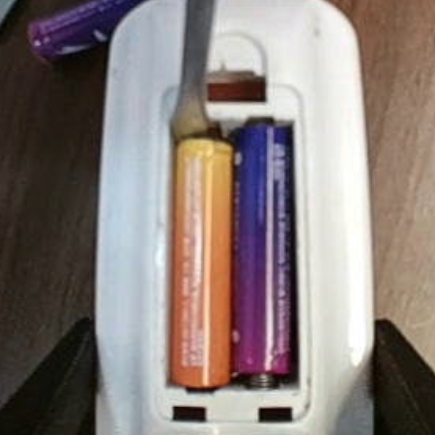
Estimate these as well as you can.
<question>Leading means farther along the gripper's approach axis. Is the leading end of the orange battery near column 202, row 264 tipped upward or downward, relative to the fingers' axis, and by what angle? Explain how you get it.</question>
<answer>Ends: upper column 208, row 141; lower column 198, row 388
Axis, lower to upper (right, down, forward): (0.04, -0.99, 0.12)
Fingers: (0.03, -0.64, 0.77)
Result: Upward by 44°</answer>
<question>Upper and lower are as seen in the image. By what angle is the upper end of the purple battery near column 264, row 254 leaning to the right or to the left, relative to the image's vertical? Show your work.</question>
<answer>Ends: upper column 262, row 121; lower column 265, row 387
Result: To the left by 1°</answer>
